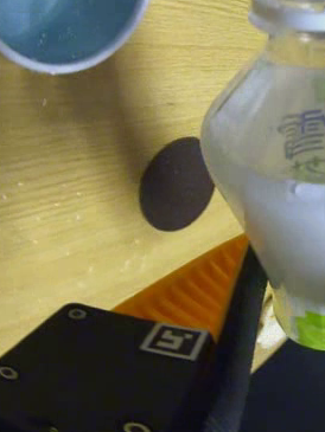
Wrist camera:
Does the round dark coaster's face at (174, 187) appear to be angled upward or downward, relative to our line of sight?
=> downward
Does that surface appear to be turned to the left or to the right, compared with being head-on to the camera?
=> to the right
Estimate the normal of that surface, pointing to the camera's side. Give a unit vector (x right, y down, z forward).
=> x=0.67, y=0.35, z=-0.65
